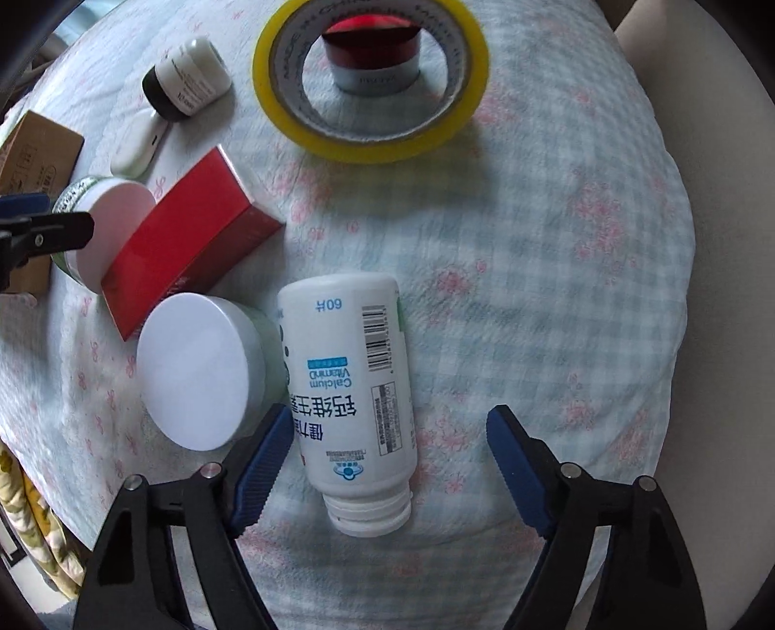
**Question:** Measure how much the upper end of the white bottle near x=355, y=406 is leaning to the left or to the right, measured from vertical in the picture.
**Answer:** To the left by 6°

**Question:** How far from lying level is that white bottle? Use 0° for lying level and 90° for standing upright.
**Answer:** 3°

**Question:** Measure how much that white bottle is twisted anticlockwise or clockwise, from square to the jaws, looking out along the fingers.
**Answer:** Anticlockwise by 5°

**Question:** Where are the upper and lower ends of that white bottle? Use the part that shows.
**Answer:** x=343, y=272 and x=373, y=537

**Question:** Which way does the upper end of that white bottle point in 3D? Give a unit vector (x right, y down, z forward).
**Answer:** (-0.08, -1.00, 0.03)

